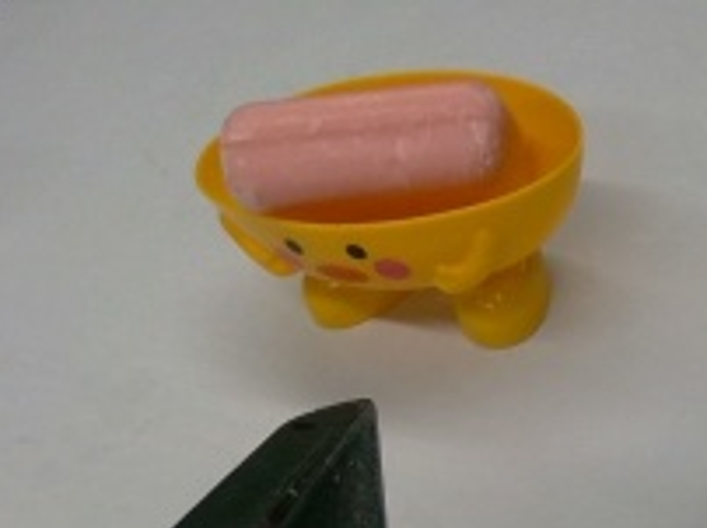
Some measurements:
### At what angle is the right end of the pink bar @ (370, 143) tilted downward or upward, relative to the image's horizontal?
Upward by 9 degrees

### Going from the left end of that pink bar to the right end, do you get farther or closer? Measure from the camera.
Closer

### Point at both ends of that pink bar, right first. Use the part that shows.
(507, 123) and (224, 165)

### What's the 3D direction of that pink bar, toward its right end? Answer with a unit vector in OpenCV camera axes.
x=0.92, y=-0.15, z=-0.37

